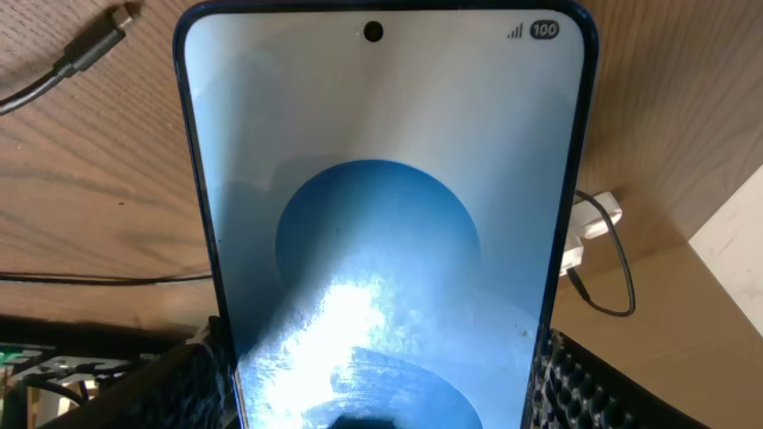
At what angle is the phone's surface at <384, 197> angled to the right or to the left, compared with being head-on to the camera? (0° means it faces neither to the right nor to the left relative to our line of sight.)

left by 3 deg

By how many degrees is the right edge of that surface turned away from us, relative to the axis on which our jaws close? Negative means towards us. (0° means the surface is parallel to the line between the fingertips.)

-3

